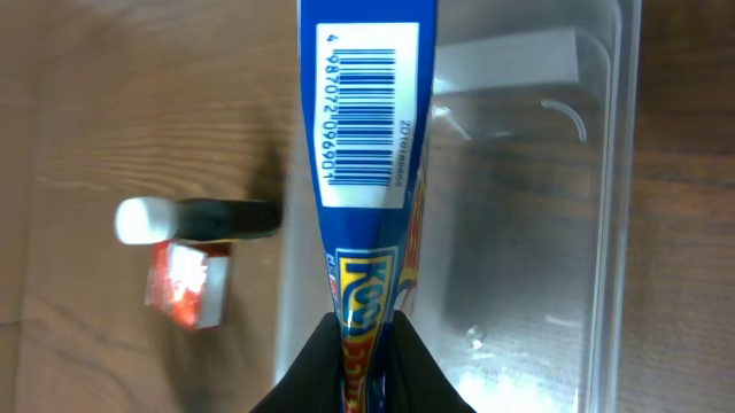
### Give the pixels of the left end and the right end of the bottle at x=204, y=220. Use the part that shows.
x=115, y=221 and x=280, y=219

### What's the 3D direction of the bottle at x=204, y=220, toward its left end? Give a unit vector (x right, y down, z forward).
[-0.63, -0.02, -0.77]

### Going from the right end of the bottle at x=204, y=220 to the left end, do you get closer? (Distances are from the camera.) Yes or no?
yes

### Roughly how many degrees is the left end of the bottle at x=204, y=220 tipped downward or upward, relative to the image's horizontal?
downward by 1°

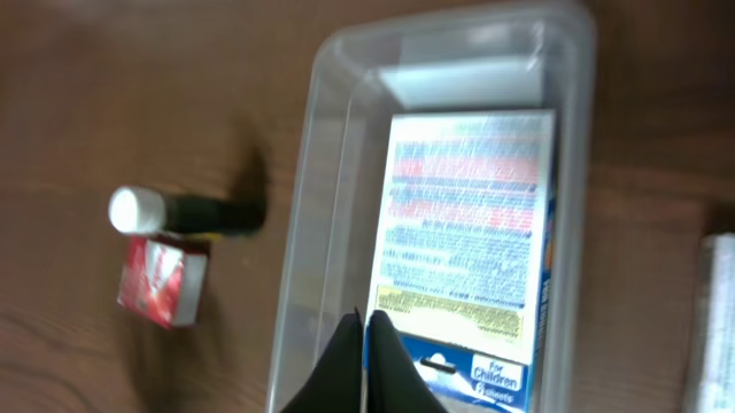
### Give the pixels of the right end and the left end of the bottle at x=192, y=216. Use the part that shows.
x=264, y=222 and x=108, y=208

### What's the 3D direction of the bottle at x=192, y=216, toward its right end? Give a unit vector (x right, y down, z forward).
[0.55, 0.11, 0.83]

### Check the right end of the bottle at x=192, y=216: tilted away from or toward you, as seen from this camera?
away from me

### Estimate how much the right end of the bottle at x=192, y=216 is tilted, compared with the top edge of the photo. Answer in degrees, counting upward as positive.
-5

